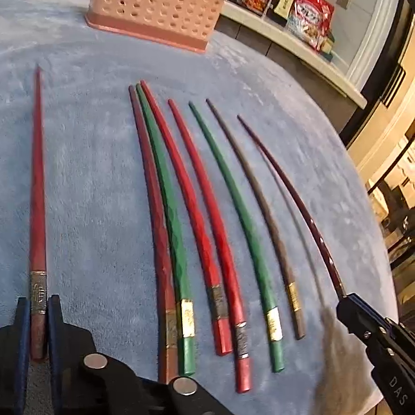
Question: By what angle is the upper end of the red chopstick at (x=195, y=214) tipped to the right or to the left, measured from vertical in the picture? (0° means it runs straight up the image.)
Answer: 17° to the left

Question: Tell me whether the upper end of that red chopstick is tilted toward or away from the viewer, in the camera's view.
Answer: away from the viewer

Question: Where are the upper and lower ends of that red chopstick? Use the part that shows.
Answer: (x=141, y=81) and (x=224, y=354)

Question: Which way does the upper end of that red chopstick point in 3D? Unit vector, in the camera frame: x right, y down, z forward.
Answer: (-0.29, -0.83, 0.48)

